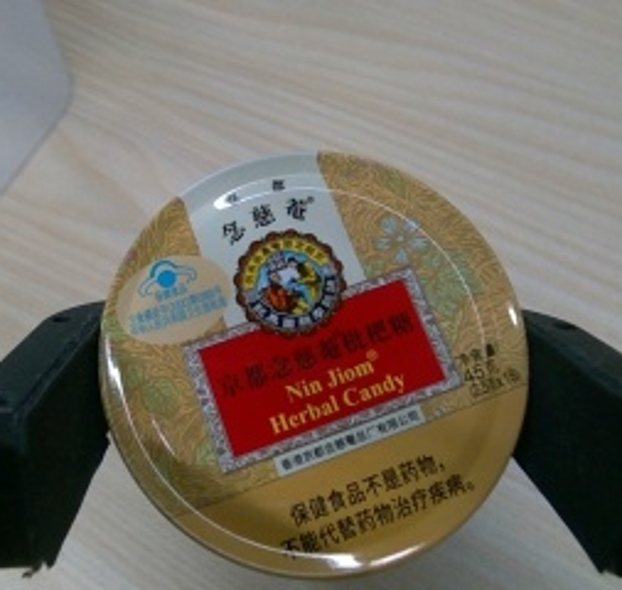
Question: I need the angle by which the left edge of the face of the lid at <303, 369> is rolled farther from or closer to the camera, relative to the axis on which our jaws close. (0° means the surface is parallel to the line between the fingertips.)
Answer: 0 degrees

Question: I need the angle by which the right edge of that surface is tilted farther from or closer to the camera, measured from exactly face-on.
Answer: 6 degrees farther from the camera

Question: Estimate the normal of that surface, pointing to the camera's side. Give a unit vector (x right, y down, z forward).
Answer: [0.12, -0.23, -0.97]

